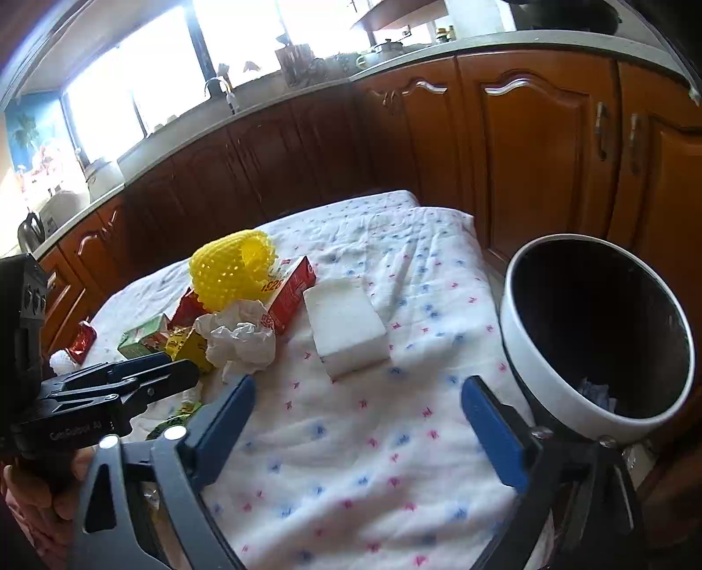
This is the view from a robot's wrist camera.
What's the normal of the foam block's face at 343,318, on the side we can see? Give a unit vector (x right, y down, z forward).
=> x=-0.21, y=-0.76, z=-0.61
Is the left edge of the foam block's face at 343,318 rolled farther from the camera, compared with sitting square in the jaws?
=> Yes.
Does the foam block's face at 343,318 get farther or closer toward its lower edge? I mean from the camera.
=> Closer.
